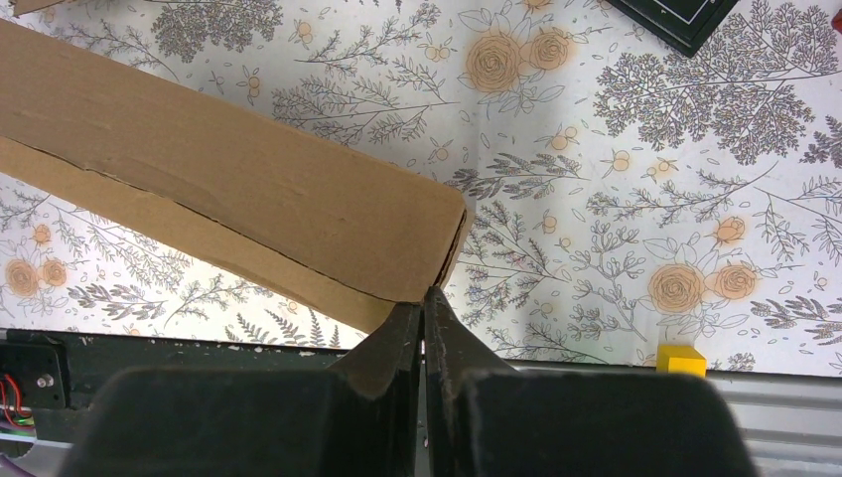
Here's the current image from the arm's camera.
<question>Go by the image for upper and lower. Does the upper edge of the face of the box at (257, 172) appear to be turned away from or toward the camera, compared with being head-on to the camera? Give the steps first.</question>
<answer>Normal (right, down, forward): x=-0.04, y=-0.31, z=-0.95
Result: Away from the camera.</answer>
